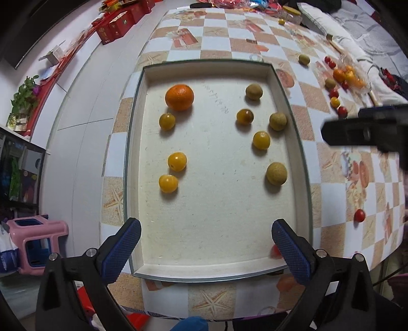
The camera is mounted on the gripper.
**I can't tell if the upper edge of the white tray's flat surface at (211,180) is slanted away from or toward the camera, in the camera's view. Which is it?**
away

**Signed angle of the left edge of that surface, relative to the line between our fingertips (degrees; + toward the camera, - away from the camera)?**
-1

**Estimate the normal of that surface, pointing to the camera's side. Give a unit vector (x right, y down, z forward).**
x=-0.01, y=-0.24, z=-0.97

